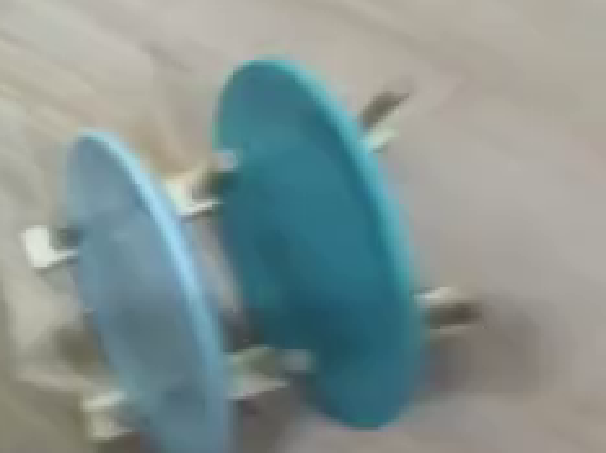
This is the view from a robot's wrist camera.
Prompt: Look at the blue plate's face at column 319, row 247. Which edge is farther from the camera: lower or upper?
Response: the lower edge

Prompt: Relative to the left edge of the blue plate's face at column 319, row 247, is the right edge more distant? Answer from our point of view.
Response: no

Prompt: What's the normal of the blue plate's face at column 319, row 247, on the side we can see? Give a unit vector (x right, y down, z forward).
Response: (-0.89, 0.27, -0.36)

